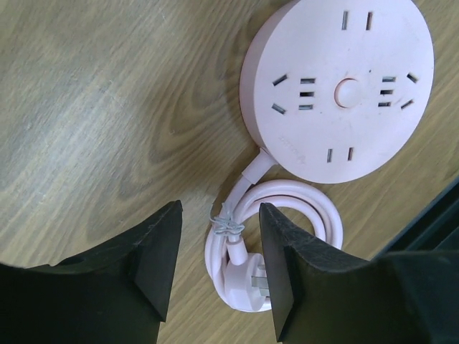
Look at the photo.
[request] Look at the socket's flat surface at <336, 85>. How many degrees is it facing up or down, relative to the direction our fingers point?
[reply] Up by 30°
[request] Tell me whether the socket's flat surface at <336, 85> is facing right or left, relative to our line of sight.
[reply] Right
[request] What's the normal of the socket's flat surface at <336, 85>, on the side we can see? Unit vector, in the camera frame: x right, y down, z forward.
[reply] [0.17, 0.34, -0.93]
